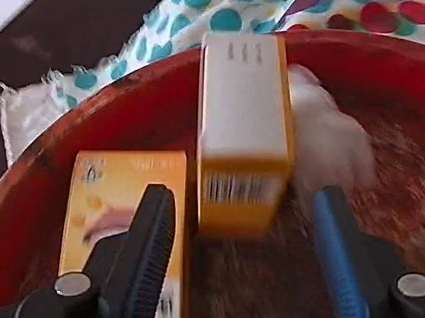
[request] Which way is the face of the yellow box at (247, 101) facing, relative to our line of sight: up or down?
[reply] up
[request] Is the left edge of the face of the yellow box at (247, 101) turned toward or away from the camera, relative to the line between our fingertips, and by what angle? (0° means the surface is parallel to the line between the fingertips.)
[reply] toward by 1 deg
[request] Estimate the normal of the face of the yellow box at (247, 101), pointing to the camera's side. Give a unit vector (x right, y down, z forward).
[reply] (-0.03, -0.45, -0.89)
